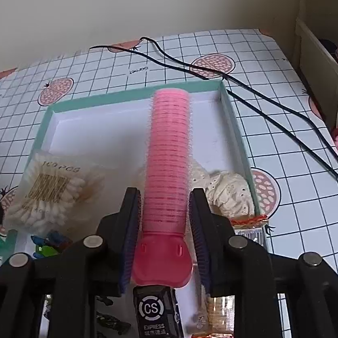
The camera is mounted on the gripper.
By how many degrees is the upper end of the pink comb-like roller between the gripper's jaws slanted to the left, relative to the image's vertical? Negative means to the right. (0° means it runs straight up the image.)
-4
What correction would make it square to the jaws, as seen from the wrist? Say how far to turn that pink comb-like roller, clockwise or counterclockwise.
turn it 6° CCW
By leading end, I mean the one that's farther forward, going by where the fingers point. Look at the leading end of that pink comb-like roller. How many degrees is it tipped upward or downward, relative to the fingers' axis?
47° up
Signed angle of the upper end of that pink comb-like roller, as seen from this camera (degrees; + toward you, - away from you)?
-18
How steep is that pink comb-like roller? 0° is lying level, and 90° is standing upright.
12°
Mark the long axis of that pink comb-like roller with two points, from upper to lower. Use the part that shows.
[173, 88] and [159, 286]
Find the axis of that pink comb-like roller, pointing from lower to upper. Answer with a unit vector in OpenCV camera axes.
x=0.06, y=-0.94, z=0.33
